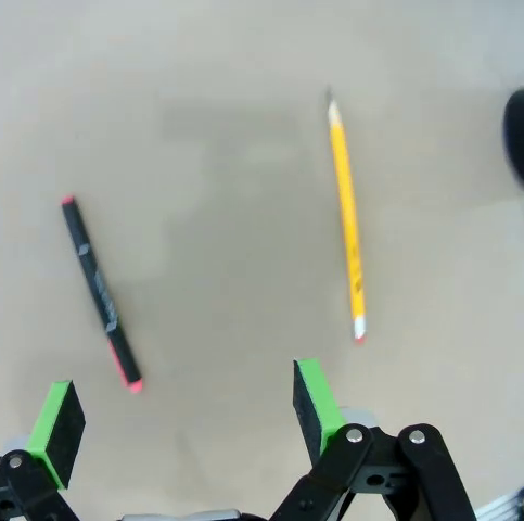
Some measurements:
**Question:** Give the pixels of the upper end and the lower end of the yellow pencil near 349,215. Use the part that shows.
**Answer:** 328,90 and 358,341

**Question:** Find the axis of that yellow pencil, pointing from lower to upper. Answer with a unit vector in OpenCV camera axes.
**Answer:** x=-0.14, y=-0.97, z=-0.19

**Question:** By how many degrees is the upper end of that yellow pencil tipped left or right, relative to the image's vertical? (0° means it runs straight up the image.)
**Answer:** Left by 7 deg

